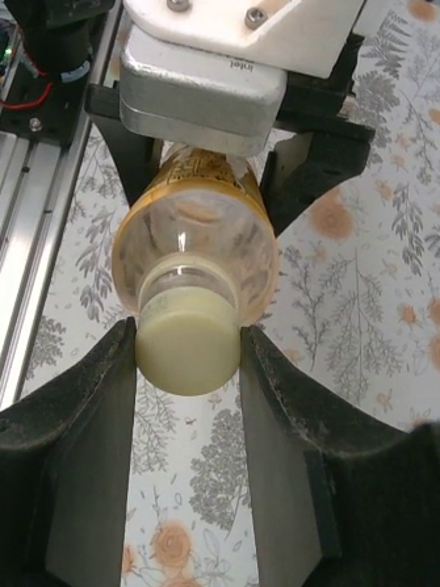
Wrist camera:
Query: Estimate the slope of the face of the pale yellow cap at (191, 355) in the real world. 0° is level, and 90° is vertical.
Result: 46°.
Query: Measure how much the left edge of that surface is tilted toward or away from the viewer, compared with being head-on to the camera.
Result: 1° toward.
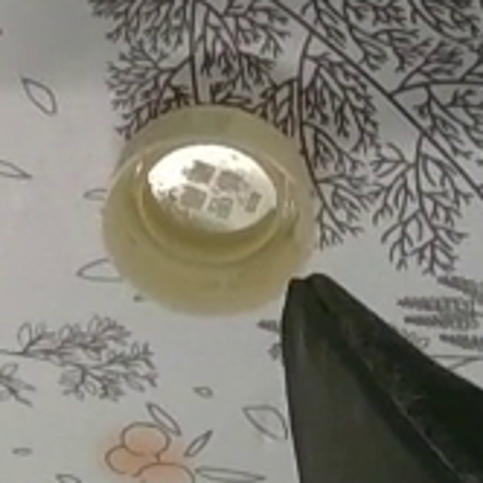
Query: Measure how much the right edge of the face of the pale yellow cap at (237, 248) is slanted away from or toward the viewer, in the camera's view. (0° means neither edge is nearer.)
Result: 2° toward.
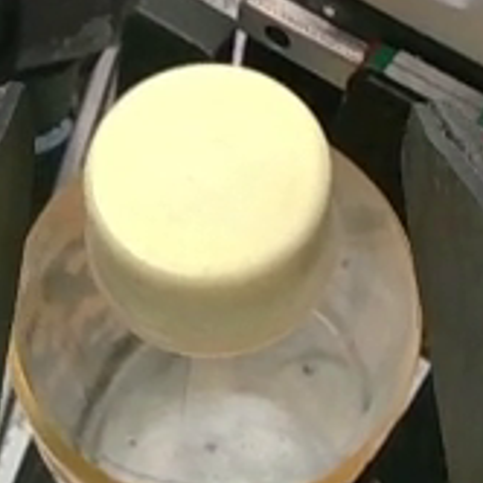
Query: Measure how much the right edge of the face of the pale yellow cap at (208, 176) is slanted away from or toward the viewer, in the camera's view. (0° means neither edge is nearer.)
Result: 0°.
